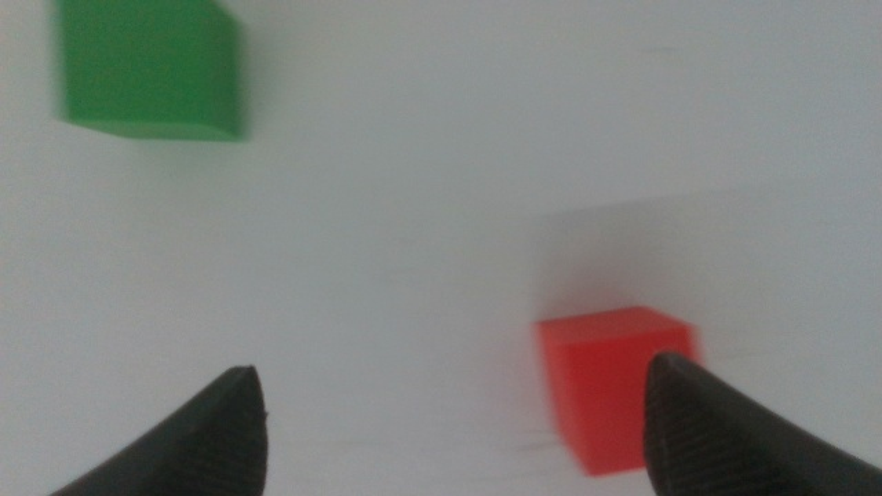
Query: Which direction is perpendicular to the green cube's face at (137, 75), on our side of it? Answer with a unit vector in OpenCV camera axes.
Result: x=0.10, y=0.01, z=-0.99
